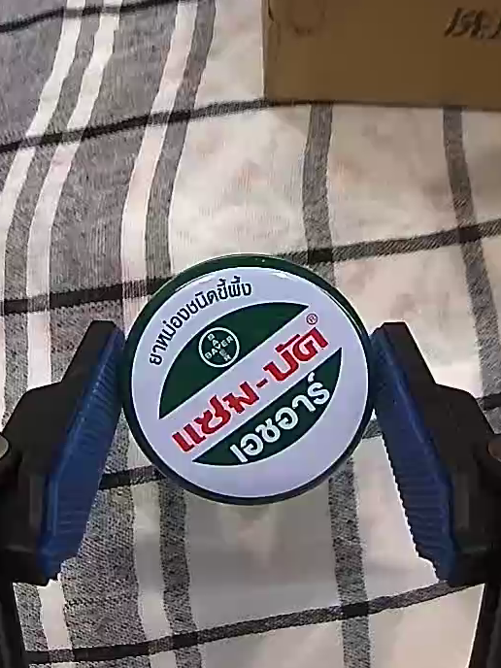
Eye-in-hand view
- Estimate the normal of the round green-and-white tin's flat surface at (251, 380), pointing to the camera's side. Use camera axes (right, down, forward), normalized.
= x=0.01, y=0.03, z=-1.00
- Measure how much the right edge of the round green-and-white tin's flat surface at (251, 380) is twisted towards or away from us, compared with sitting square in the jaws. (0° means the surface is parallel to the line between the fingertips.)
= 1 degree towards
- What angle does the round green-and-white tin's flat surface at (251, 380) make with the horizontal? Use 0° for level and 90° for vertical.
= 11 degrees
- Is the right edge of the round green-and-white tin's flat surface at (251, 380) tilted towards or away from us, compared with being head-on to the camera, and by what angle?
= 1 degree away
